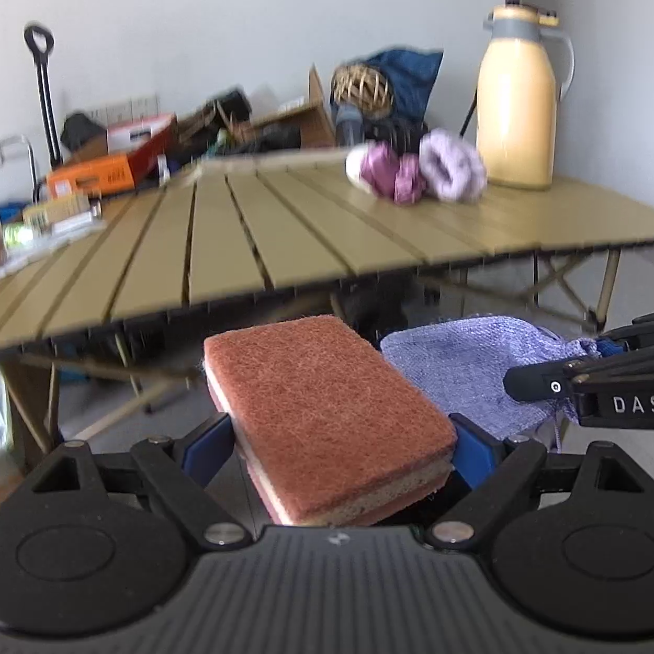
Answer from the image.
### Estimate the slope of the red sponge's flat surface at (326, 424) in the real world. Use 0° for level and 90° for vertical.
4 deg

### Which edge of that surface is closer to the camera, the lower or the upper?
the lower edge

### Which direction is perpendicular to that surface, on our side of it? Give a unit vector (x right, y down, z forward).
[0.01, -0.84, -0.54]

